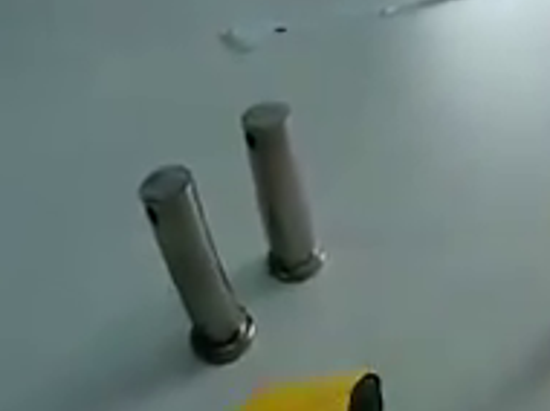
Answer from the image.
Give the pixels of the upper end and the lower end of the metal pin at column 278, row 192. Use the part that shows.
column 260, row 103 and column 303, row 279
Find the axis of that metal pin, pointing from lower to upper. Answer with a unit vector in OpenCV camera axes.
[-0.21, -0.81, -0.55]
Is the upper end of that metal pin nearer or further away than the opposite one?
Nearer.
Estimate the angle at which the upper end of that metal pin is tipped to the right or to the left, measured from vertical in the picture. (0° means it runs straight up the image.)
14° left.
